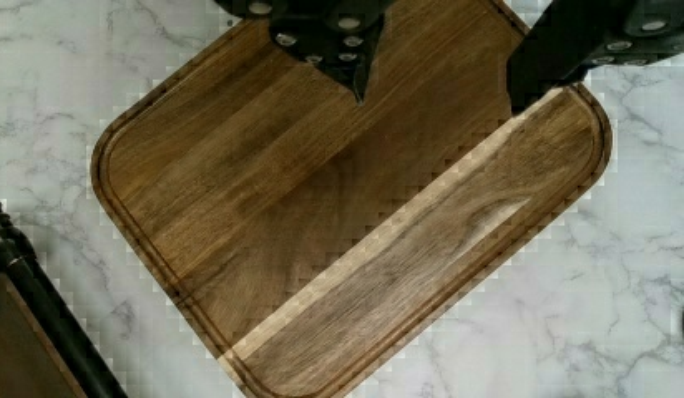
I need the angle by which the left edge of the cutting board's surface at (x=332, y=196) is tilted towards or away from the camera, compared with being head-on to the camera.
Away from the camera by 3 degrees
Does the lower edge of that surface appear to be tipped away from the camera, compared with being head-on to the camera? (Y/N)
N
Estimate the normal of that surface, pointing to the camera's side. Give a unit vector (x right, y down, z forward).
x=-0.03, y=-0.14, z=-0.99
